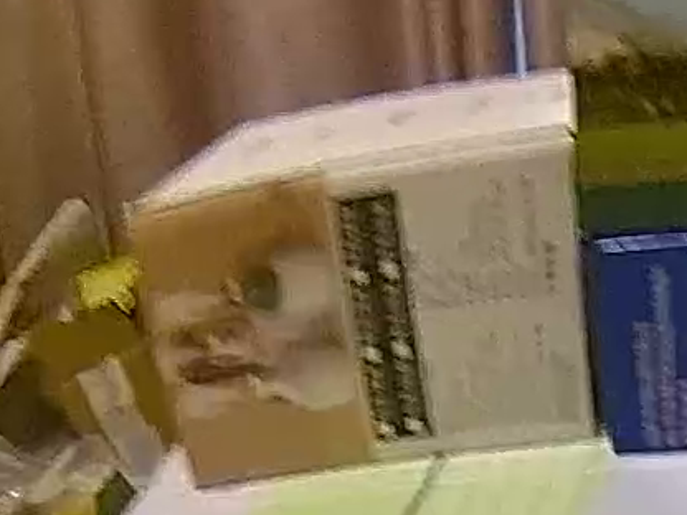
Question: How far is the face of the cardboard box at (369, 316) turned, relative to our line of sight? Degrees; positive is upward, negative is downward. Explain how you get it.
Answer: Normal (right, down, forward): x=-0.27, y=0.32, z=-0.91
Result: -22

